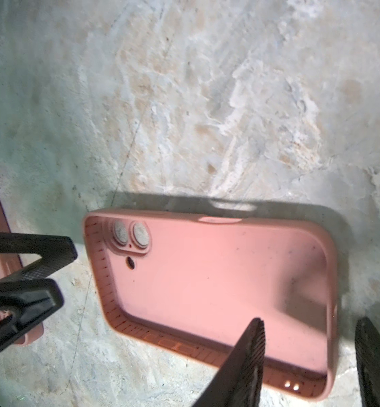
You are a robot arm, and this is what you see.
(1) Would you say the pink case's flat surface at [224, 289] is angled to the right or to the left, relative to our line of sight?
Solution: Left.
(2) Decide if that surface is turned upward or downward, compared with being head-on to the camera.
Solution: Down.
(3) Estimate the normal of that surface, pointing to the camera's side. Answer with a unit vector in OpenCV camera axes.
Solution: [-0.72, 0.21, -0.66]
